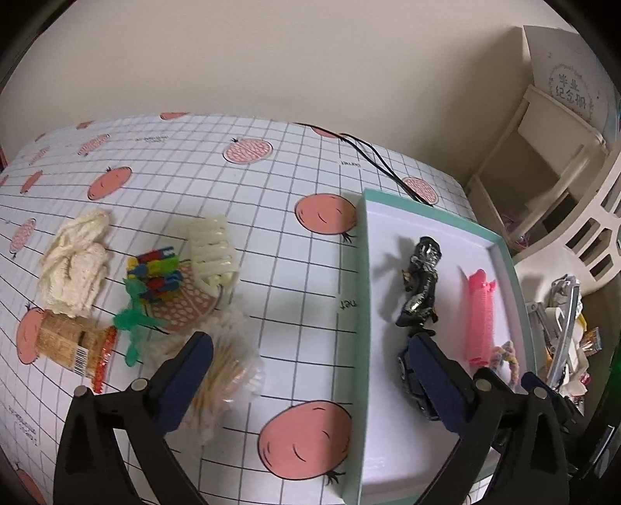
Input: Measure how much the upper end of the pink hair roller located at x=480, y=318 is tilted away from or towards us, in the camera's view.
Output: Away from us by 31°.
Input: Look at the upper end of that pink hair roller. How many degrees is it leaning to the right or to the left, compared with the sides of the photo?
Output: To the right by 3°.
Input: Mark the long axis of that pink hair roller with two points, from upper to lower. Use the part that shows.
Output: x=481, y=269 and x=475, y=368
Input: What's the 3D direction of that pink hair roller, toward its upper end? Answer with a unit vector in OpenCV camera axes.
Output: (0.41, -0.72, 0.57)
